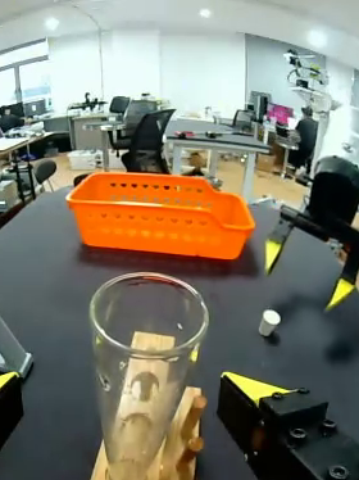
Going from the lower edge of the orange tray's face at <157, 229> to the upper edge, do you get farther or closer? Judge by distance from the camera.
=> Closer
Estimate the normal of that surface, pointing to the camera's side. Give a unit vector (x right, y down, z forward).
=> (-0.06, 0.63, -0.78)
